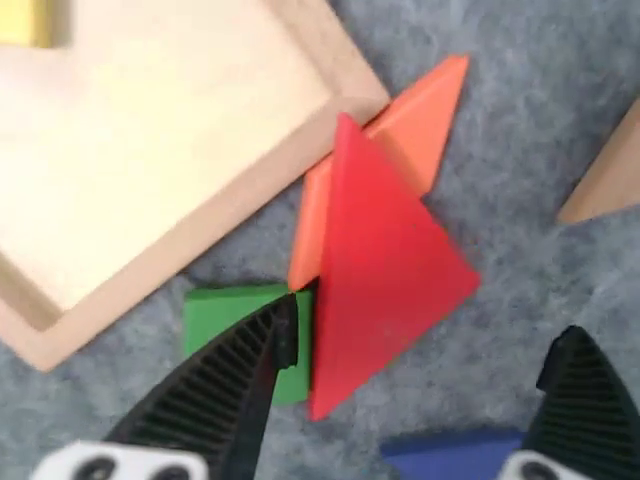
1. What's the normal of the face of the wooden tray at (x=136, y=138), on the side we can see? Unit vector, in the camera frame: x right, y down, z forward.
[0.08, 0.27, -0.96]
